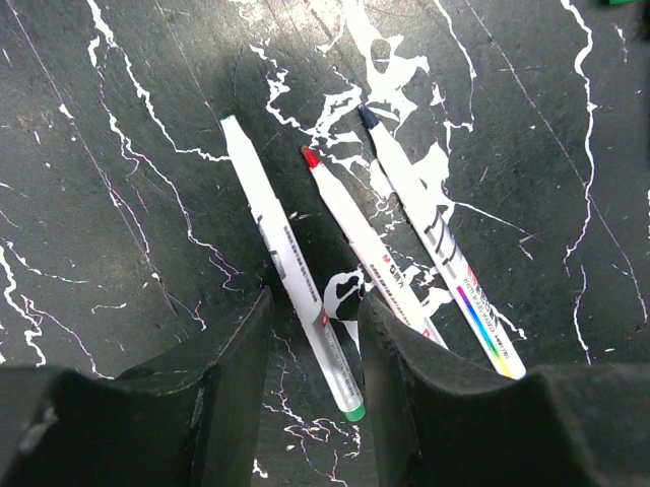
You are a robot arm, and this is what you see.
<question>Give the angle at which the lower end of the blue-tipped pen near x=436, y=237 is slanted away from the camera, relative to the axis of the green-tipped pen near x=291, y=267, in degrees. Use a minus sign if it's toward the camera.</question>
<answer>2</answer>
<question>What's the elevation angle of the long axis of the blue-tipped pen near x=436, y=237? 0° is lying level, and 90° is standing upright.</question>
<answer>3°.</answer>
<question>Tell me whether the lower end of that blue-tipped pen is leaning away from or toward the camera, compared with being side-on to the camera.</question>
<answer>Away from the camera.</answer>
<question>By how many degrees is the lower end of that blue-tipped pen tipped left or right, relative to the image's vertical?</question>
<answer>30° right.</answer>
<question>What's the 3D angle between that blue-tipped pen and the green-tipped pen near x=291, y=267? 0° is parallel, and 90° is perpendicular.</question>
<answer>13°.</answer>
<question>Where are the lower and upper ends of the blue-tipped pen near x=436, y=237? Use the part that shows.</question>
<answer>x=516, y=379 and x=361, y=106</answer>
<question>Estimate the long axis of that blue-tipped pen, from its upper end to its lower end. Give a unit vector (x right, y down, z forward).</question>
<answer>x=0.54, y=0.78, z=0.32</answer>
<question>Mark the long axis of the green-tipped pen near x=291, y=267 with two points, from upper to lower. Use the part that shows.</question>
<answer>x=226, y=116 and x=358, y=420</answer>
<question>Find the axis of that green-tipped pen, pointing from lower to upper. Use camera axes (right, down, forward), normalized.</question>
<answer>x=-0.34, y=-0.87, z=-0.35</answer>
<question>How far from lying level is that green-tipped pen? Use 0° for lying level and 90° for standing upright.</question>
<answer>3°.</answer>
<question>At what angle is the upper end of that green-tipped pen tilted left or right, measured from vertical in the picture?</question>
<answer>23° left.</answer>
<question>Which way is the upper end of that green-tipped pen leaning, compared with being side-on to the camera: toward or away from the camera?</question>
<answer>Toward the camera.</answer>
